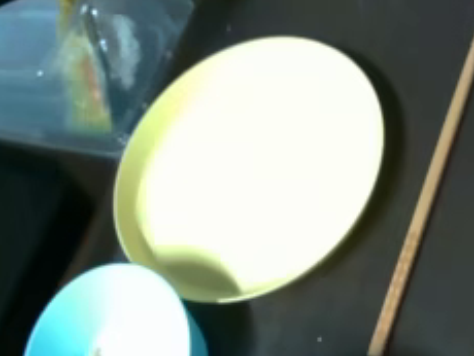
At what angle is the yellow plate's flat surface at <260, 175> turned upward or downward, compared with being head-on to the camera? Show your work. Normal (right, down, forward): x=-0.43, y=-0.44, z=-0.79
Result: up by 29°
